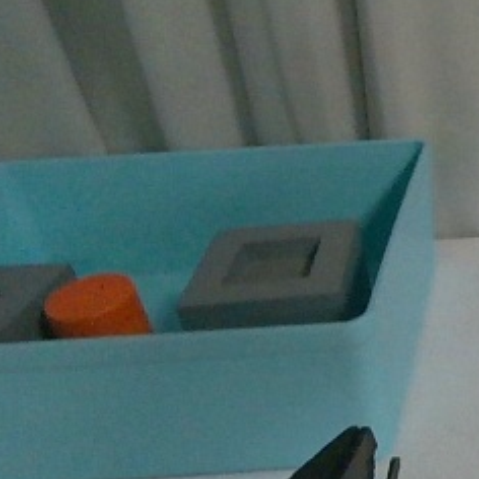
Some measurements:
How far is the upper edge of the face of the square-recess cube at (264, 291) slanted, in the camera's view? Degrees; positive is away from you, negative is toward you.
58
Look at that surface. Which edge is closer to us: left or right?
the right edge
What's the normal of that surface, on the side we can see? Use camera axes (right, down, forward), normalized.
[-0.20, -0.86, -0.47]
